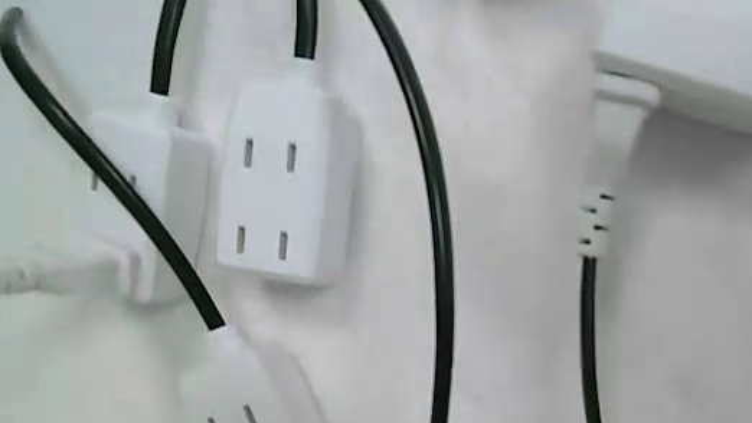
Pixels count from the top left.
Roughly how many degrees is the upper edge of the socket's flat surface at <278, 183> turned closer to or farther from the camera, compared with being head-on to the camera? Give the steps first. Normal (right, down, forward): x=-0.34, y=0.03, z=-0.94
Result: 0 degrees
